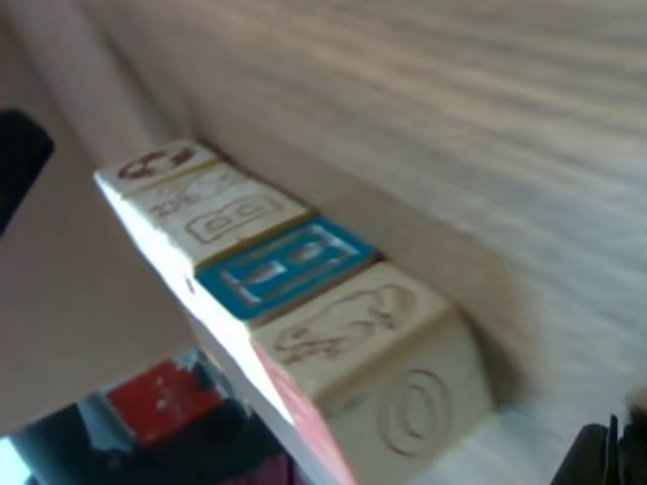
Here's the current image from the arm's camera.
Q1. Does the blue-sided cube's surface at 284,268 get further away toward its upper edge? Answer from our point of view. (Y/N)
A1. Y

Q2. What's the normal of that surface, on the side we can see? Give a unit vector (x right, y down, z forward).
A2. x=-0.34, y=-0.83, z=-0.45

